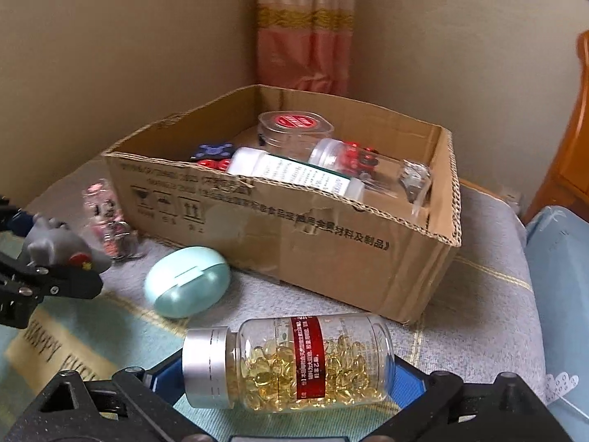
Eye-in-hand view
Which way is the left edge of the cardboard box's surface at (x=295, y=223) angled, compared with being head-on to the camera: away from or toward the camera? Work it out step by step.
Normal (right, down, forward): (-0.37, 0.53, -0.76)
Result: away from the camera
